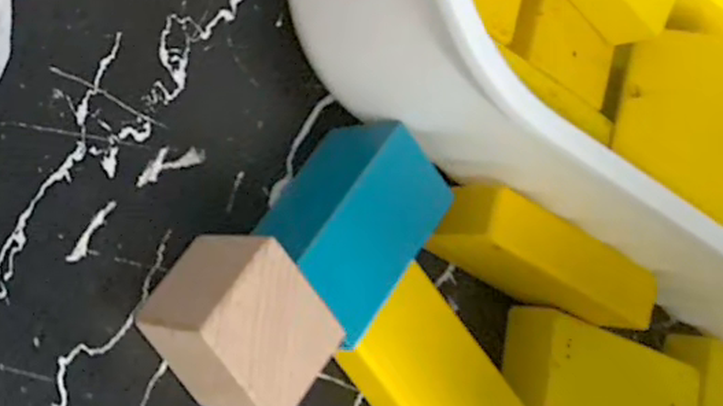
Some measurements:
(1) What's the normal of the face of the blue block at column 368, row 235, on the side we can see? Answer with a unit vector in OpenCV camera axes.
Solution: (0.68, -0.04, -0.73)
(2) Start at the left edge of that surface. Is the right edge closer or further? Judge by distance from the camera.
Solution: Further.
